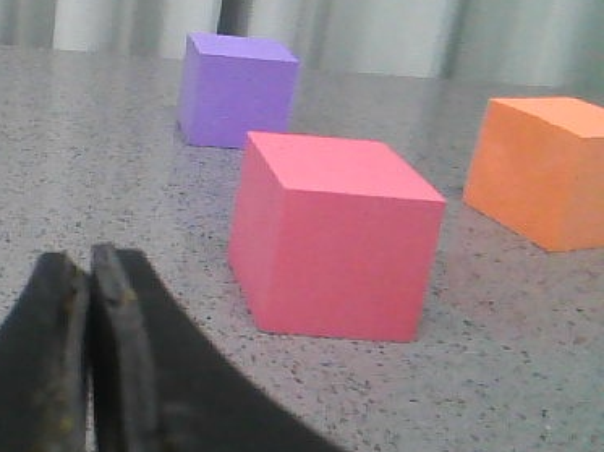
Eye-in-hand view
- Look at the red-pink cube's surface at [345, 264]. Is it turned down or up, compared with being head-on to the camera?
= down
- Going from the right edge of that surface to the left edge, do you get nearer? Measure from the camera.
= yes
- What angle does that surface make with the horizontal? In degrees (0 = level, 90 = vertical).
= 90 degrees
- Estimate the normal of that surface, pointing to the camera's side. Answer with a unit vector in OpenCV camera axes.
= x=0.25, y=0.45, z=-0.86
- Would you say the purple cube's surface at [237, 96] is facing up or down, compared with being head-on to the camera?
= down
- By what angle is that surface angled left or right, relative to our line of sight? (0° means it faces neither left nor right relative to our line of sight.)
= 12 degrees right
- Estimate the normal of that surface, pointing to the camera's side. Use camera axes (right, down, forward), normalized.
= x=0.25, y=0.44, z=-0.86
